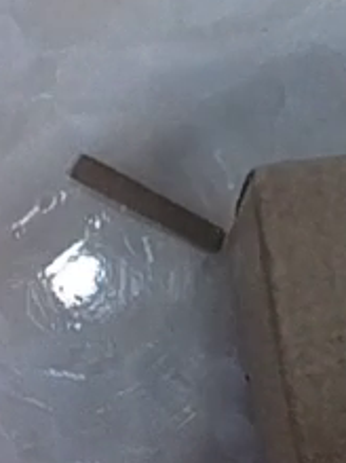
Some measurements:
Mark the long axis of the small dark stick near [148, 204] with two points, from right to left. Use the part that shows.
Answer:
[223, 244] and [73, 164]
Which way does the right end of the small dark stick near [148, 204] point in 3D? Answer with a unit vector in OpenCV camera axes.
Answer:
(0.89, 0.46, -0.09)
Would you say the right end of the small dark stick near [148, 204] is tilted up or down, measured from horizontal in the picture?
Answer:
down
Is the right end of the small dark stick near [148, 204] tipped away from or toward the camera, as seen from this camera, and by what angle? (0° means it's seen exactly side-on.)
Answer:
toward by 8 degrees
